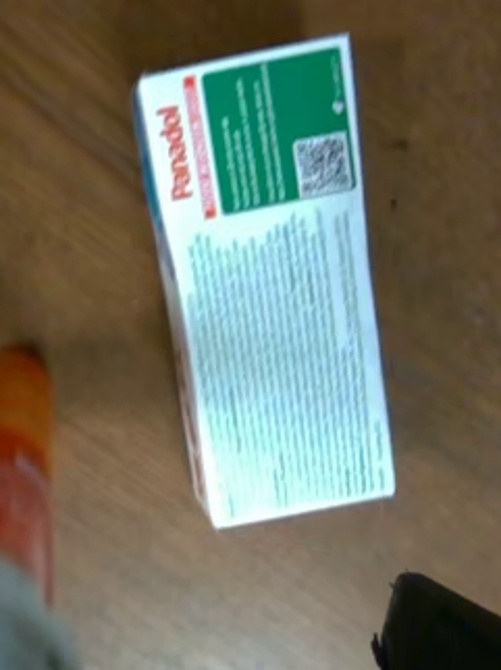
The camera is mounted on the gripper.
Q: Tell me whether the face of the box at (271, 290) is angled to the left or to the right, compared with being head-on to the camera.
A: Right
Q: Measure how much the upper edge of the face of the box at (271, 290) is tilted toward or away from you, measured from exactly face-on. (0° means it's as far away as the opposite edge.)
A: Toward by 8°
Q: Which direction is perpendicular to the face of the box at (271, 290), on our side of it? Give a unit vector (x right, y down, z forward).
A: x=0.25, y=0.19, z=-0.95
